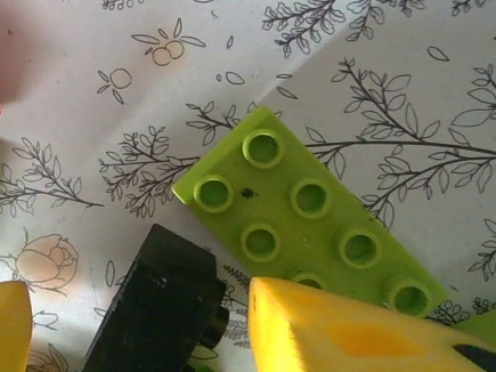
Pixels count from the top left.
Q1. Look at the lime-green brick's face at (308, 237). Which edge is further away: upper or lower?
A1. the lower edge

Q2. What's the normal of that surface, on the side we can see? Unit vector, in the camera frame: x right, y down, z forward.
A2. (0.07, 0.13, -0.99)

